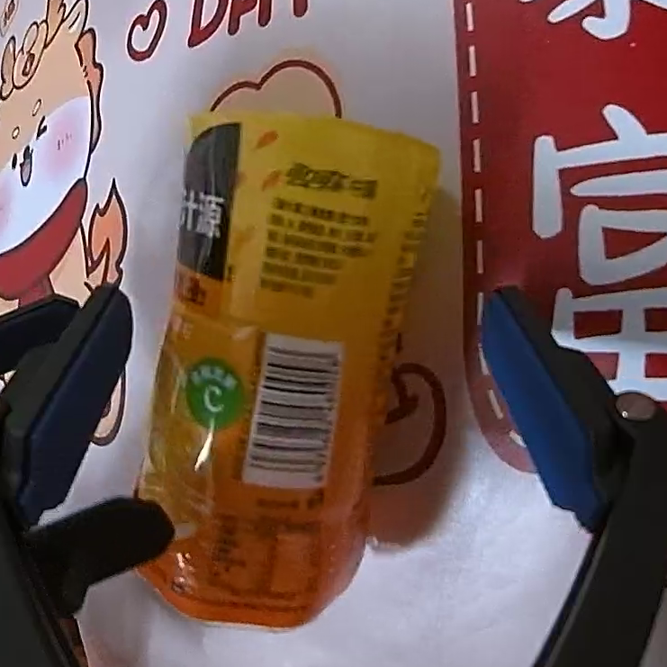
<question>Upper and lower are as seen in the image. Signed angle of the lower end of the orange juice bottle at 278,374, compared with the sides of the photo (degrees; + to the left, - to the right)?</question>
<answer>8</answer>
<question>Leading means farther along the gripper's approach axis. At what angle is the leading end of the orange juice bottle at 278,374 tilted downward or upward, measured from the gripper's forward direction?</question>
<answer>69 degrees up</answer>
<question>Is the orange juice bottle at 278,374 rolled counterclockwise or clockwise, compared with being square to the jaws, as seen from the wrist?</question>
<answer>CW</answer>
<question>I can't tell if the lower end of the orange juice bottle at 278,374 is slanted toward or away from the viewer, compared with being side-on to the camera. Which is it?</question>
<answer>away</answer>
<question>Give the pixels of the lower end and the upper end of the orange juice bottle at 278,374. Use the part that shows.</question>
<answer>243,626 and 314,116</answer>
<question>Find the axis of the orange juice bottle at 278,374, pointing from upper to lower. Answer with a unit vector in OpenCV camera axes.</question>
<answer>(-0.14, 0.97, 0.22)</answer>
